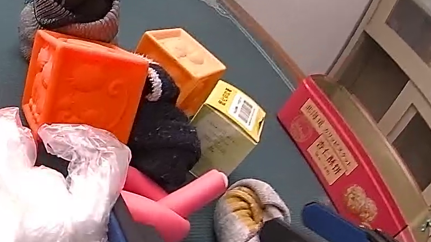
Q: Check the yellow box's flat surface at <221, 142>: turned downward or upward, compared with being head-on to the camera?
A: downward
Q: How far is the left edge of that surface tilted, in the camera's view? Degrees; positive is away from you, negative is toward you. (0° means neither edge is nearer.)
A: 14
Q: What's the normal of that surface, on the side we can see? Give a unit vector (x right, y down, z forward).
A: (-0.22, 0.40, -0.89)
